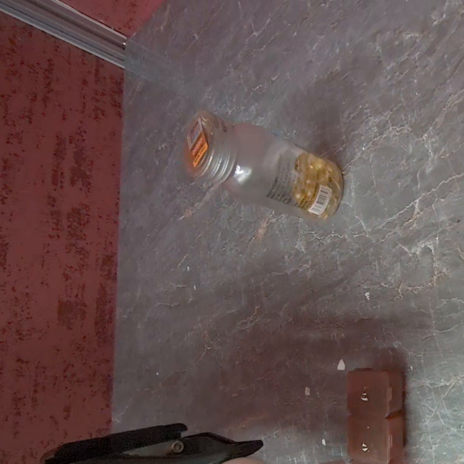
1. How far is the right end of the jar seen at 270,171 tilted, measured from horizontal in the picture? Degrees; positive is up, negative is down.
-23
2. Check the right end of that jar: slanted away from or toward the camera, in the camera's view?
Away from the camera.
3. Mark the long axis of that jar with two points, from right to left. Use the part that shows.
340,200 and 185,136
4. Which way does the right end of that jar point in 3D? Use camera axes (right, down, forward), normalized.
[0.92, 0.21, 0.33]
